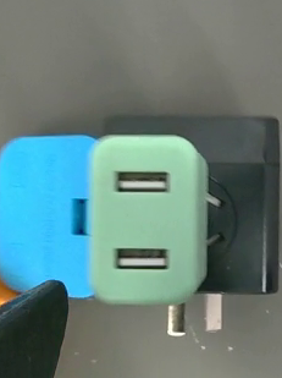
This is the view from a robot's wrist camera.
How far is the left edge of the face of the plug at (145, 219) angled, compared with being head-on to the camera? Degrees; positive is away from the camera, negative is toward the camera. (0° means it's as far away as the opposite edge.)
6
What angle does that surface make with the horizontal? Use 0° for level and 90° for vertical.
3 degrees
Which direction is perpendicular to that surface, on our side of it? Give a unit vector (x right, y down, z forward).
[-0.12, -0.05, -0.99]
